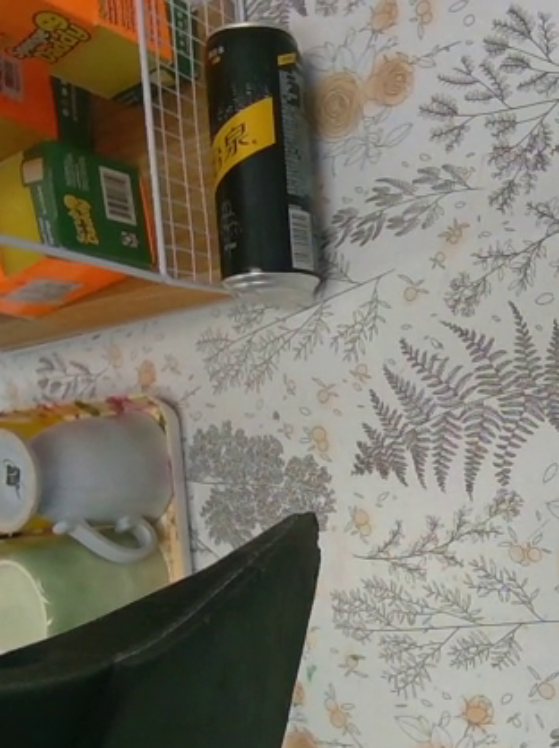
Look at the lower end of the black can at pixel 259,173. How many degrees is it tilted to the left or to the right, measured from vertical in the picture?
right by 3°

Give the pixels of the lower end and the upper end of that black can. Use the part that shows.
268,306 and 250,23

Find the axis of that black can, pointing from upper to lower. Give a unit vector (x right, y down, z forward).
x=0.05, y=1.00, z=-0.07

